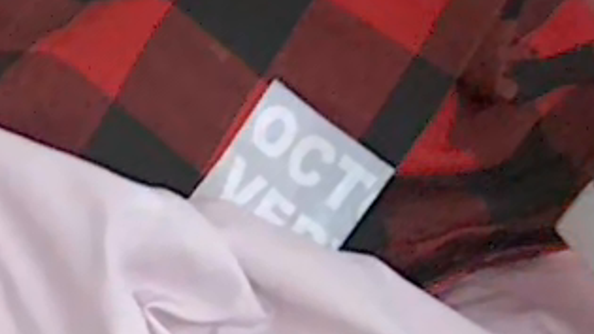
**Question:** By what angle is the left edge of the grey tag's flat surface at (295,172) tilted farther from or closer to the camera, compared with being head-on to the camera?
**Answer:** 18 degrees closer.

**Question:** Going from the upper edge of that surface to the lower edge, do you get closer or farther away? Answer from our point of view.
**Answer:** Closer.

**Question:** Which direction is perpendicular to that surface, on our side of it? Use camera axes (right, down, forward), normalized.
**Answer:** (0.31, -0.15, -0.94)

